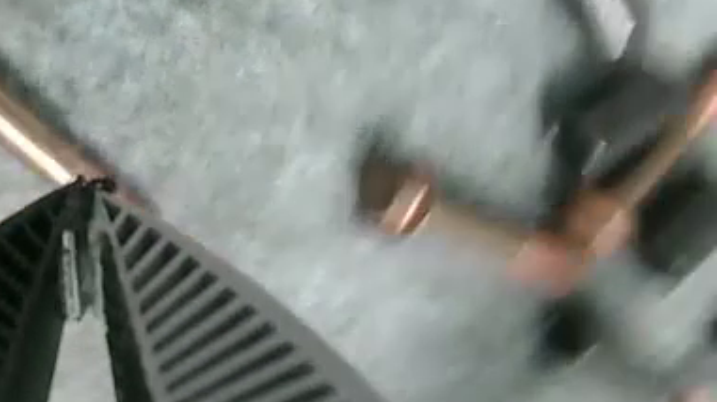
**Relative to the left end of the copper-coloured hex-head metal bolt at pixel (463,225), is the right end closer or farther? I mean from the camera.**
farther

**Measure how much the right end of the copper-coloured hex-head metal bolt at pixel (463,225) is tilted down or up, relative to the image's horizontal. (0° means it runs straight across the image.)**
down by 23°

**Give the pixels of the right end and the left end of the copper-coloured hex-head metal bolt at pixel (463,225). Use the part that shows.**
(583,277) and (356,179)

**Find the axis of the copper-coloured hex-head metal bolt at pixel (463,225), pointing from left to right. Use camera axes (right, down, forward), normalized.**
(0.65, 0.27, 0.71)

